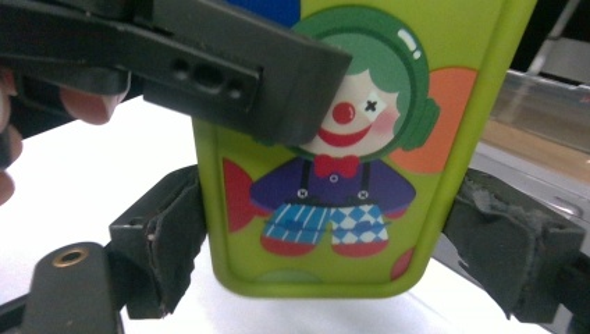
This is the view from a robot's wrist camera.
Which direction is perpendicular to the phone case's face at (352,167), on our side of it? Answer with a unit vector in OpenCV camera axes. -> [0.01, 0.47, -0.88]
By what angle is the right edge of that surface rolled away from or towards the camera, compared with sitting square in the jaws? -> 0 deg
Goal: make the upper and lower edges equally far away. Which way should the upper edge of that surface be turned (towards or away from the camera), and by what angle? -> turn it 29 deg away from the camera
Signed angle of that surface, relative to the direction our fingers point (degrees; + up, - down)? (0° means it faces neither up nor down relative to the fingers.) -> -11
